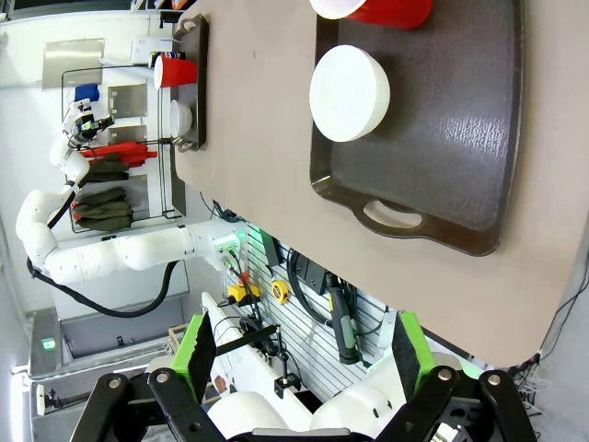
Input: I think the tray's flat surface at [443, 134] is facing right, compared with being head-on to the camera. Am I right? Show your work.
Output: Normal (right, down, forward): [-0.81, 0.17, -0.56]
Result: No
